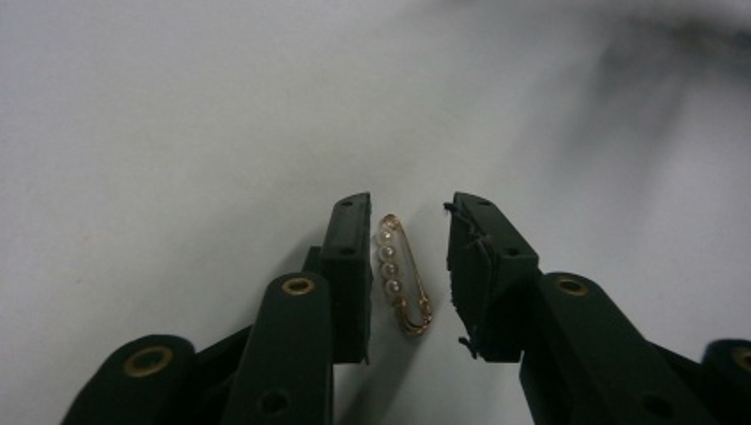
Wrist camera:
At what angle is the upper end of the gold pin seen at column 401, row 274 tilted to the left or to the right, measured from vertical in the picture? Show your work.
Ends: upper column 384, row 215; lower column 418, row 336
Result: To the left by 16 degrees
